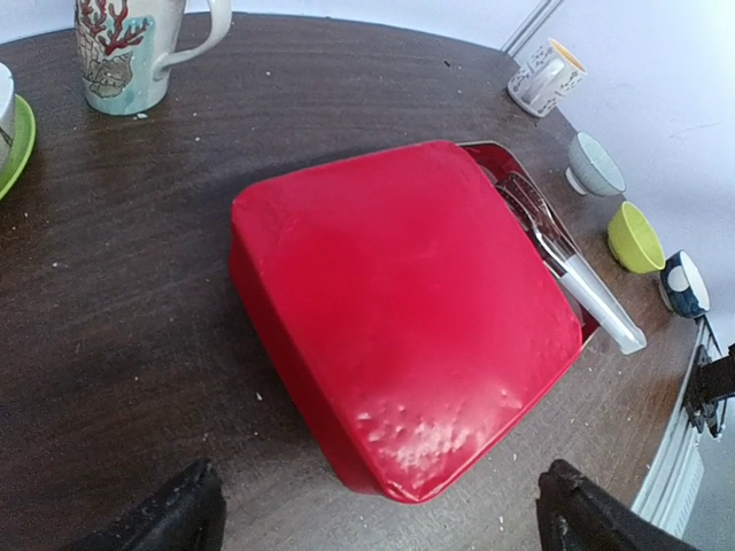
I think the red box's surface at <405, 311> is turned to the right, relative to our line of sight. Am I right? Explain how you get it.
Normal (right, down, forward): [0.36, -0.40, -0.84]
Result: Yes
